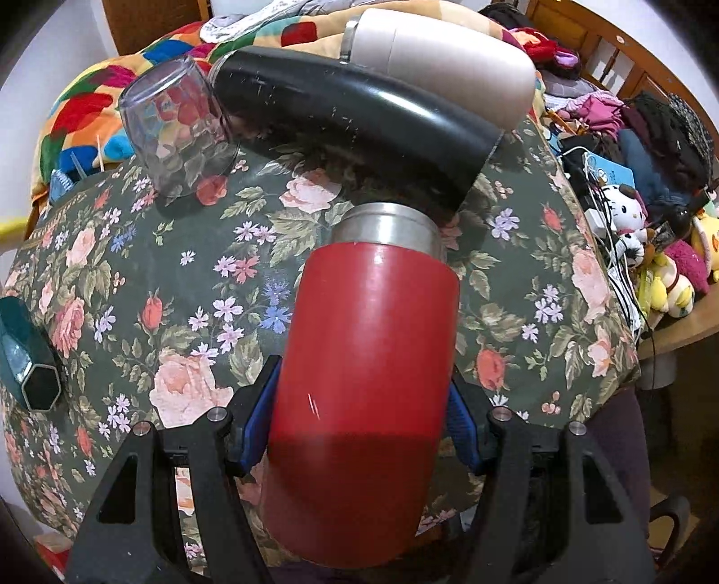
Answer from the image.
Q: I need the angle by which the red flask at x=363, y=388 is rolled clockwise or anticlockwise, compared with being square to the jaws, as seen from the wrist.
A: Clockwise by 12°.
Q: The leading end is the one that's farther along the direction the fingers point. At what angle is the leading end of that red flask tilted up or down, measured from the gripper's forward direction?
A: Up by 58°.
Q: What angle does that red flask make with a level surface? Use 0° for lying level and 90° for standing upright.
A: 2°.
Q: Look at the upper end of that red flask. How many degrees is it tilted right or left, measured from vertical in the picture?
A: Right by 11°.
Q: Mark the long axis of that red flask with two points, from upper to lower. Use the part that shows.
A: x=395, y=204 and x=325, y=565
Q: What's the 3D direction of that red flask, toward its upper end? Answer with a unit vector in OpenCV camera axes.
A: [0.19, -0.94, 0.27]
